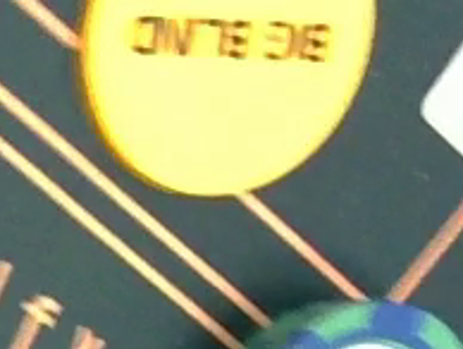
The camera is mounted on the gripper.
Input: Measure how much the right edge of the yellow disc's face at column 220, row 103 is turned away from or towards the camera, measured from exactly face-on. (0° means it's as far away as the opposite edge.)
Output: 35° away
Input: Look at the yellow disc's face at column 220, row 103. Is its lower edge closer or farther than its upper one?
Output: closer
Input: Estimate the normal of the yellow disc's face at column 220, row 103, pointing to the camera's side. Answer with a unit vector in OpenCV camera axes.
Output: x=0.58, y=-0.07, z=-0.81
